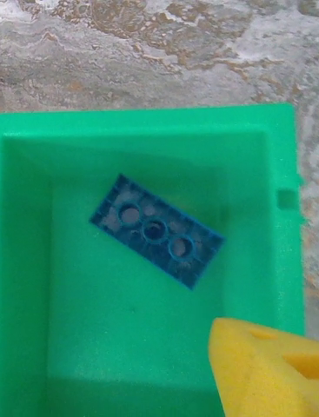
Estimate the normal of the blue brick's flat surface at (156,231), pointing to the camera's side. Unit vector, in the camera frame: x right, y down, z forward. [0.06, -0.11, -0.99]
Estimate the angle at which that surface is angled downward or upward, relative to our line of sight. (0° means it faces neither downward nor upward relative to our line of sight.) 3 degrees upward
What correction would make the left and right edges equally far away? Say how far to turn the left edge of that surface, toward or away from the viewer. turn it 3 degrees away from the viewer
